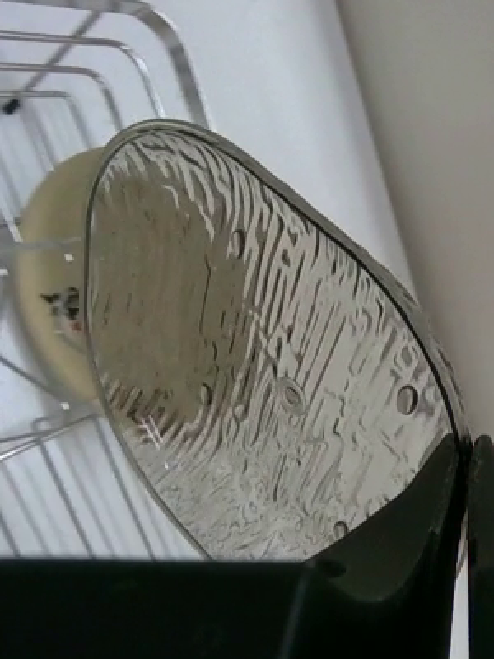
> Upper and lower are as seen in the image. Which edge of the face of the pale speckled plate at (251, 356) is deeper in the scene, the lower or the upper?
lower
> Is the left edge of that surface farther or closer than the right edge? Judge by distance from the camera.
farther
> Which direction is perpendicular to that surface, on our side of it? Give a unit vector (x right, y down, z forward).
x=-0.70, y=0.17, z=-0.69
